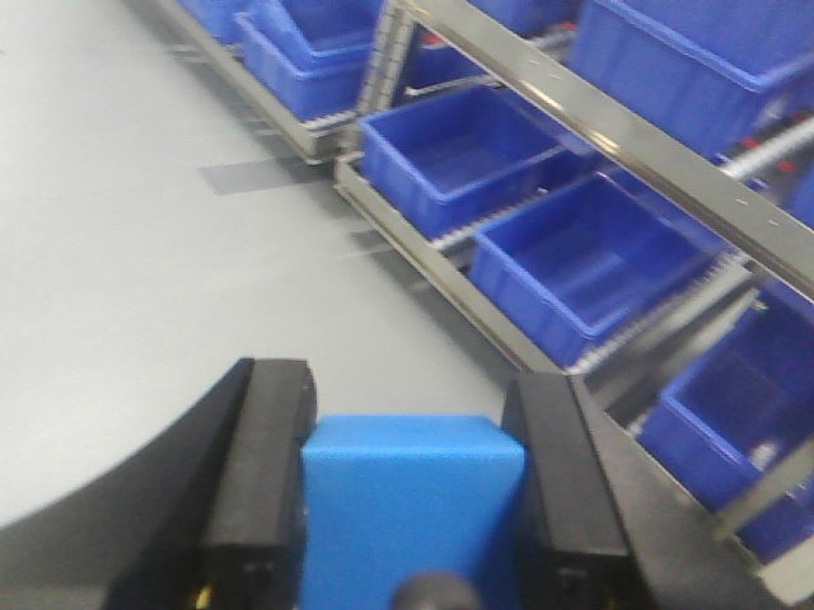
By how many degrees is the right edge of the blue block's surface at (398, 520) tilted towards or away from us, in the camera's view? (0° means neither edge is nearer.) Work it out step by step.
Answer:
Normal (right, down, forward): [0.06, 0.24, -0.97]
Result: away by 3 degrees
